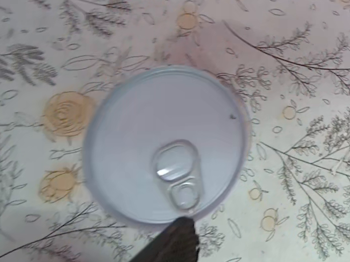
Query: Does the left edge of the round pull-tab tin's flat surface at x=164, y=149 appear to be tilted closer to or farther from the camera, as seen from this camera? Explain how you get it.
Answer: Normal (right, down, forward): [-0.23, 0.05, -0.97]
Result: farther
